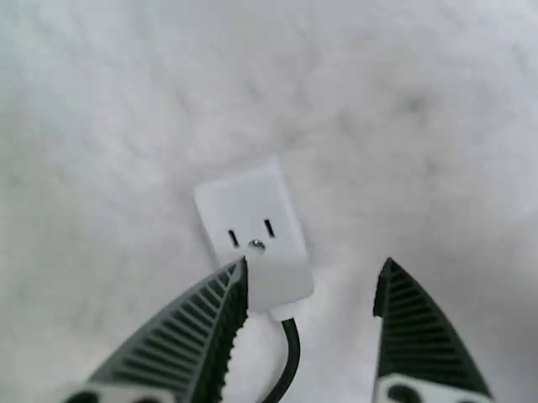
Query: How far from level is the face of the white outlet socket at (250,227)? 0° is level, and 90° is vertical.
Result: 1°.
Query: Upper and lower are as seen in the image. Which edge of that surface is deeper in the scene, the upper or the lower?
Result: Lower.
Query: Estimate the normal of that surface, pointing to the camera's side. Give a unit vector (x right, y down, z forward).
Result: (0.01, 0.36, -0.93)
